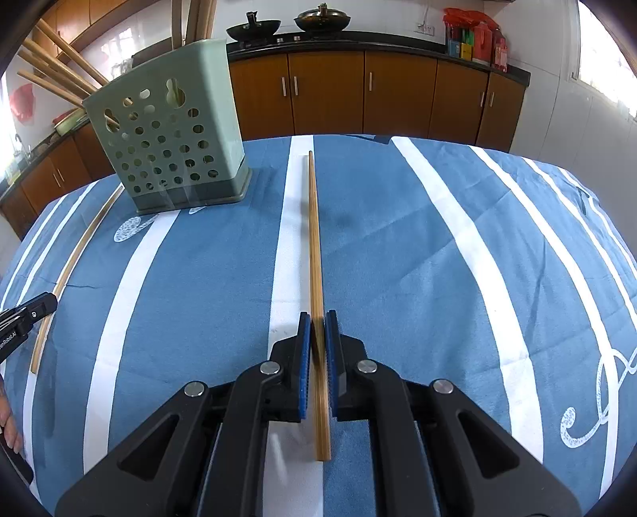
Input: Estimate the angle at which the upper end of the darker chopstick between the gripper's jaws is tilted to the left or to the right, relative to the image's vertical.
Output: 2 degrees left
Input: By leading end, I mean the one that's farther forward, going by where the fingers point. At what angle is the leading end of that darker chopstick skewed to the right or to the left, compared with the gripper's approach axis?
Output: 2 degrees left
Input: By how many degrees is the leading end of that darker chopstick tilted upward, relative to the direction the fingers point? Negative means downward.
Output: 34
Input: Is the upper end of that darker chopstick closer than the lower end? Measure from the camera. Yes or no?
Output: no
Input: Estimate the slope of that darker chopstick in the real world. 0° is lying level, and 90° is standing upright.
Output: 1 degree
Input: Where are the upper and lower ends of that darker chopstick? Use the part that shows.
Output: (311, 150) and (322, 461)
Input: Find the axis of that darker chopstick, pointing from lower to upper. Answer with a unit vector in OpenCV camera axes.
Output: [-0.03, -0.75, 0.66]
